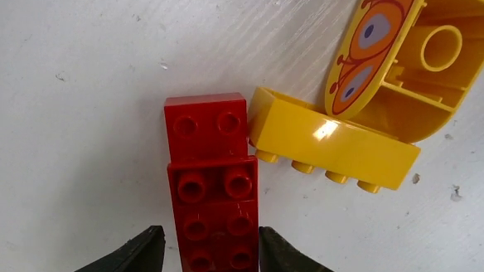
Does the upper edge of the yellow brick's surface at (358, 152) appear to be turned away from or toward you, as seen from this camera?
Toward me
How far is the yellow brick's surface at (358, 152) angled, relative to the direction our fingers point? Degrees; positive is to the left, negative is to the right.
-5
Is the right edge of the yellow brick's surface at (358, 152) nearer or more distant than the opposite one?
More distant
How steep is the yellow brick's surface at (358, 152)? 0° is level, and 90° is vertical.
2°
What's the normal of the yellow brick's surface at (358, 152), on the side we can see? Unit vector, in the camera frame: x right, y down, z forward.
(0.13, 0.31, -0.94)
